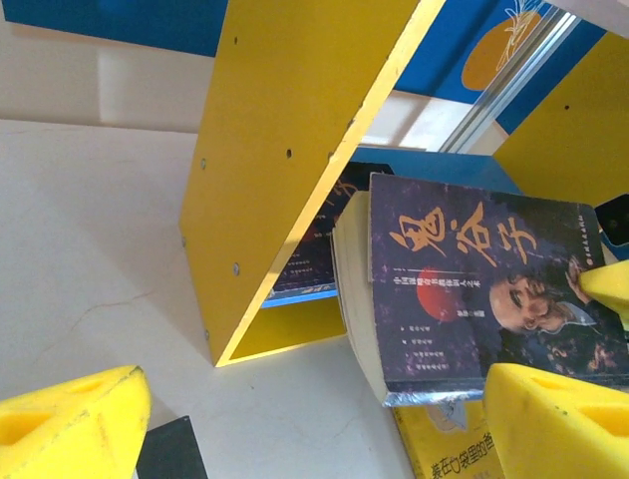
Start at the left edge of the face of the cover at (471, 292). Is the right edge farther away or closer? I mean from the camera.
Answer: Farther away
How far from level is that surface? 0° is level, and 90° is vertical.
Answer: 20 degrees
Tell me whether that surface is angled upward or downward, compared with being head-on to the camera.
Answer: Up
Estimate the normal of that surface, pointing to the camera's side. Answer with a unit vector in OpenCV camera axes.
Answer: x=0.29, y=-0.32, z=-0.90
